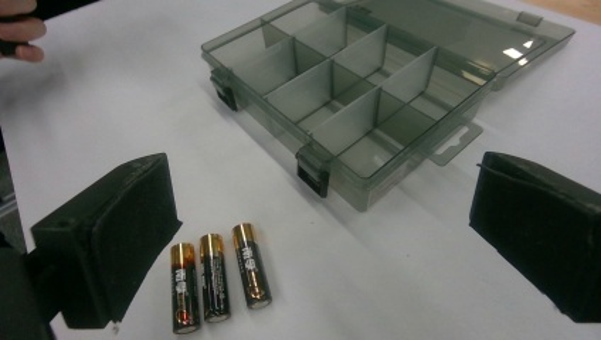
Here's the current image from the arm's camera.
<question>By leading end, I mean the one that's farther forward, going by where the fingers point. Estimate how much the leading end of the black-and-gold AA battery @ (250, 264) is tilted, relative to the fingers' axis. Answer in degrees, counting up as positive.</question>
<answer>34</answer>
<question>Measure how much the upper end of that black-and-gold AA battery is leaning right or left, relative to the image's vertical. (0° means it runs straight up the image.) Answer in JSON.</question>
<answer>{"direction": "left", "degrees": 13}</answer>
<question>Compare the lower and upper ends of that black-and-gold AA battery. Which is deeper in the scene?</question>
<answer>upper</answer>
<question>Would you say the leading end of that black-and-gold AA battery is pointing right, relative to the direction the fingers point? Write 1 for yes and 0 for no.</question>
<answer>0</answer>
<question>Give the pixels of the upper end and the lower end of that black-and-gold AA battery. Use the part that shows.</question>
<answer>(241, 223) and (260, 307)</answer>
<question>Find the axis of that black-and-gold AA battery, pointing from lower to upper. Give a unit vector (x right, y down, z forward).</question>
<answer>(-0.31, -0.75, 0.58)</answer>
